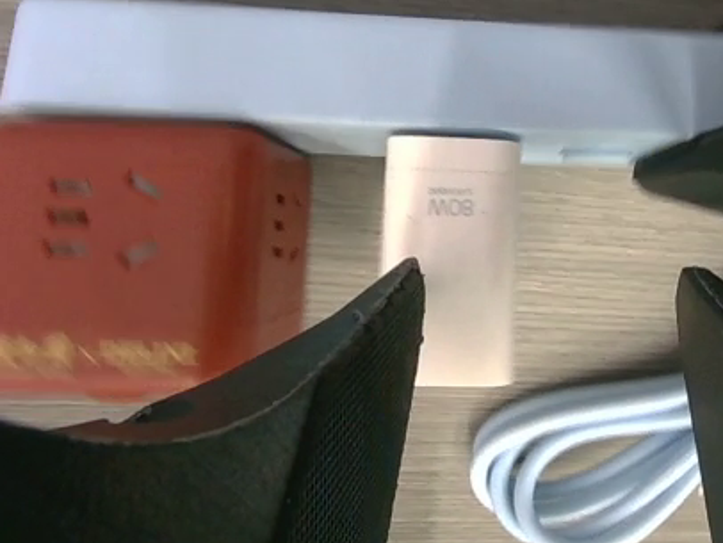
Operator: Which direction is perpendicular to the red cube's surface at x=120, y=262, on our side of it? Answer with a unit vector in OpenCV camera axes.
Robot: x=-0.11, y=-0.02, z=-0.99
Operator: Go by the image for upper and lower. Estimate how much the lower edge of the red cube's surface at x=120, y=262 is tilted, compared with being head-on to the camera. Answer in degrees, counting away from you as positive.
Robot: -3
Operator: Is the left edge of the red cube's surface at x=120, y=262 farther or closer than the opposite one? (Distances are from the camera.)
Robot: Farther.
